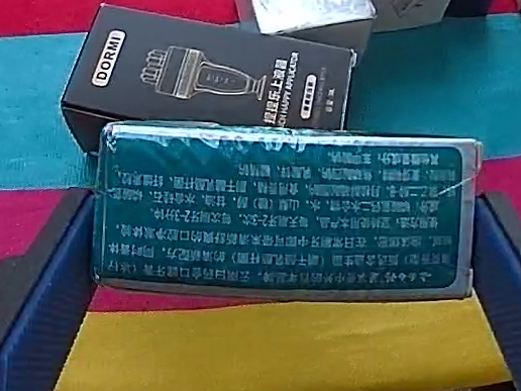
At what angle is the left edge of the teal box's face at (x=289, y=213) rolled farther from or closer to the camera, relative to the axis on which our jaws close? closer to the camera by 2°
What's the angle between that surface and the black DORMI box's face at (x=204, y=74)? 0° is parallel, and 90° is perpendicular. 22°
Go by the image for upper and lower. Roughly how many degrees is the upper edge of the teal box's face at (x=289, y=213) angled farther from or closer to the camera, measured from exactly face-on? closer to the camera by 5°
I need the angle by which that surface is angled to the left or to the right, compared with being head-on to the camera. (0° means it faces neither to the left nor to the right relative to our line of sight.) to the right by 4°
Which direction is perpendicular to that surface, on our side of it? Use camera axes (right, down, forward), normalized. x=0.02, y=0.06, z=-1.00
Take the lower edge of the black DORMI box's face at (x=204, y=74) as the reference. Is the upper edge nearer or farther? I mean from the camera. farther
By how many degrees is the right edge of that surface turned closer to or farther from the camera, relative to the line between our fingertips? farther from the camera by 3°
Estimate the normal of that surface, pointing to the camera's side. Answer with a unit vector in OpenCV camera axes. x=0.03, y=-0.33, z=-0.94
